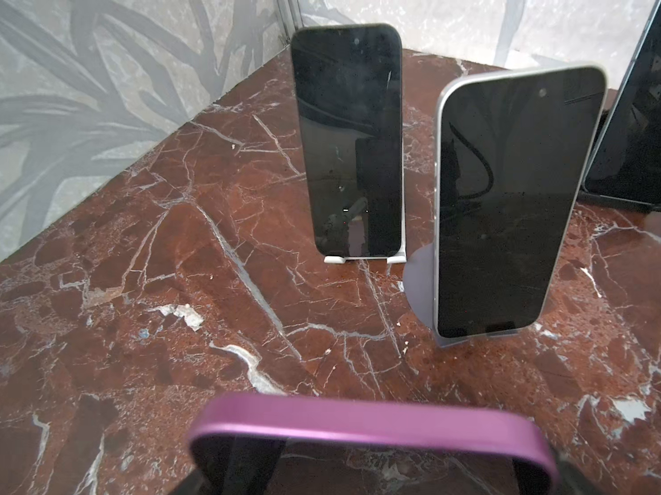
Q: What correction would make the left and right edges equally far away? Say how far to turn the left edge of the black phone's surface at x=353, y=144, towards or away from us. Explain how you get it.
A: Normal (right, down, forward): x=-0.18, y=0.42, z=-0.89
Result: Turn it 6° towards us
